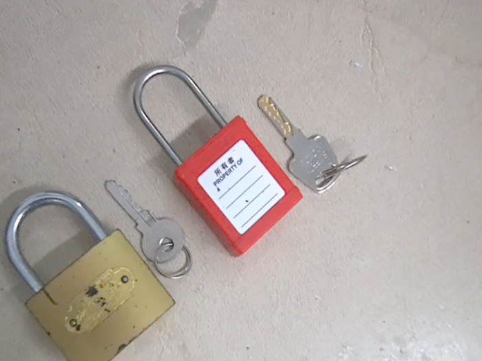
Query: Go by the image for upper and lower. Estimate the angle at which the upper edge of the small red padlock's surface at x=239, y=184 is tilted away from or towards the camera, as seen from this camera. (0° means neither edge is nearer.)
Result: 12° away
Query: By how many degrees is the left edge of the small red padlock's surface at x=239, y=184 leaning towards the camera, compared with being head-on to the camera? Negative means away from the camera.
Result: 9
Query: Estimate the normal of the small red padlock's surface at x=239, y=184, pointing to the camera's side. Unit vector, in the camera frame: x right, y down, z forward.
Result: (0.16, -0.22, -0.96)
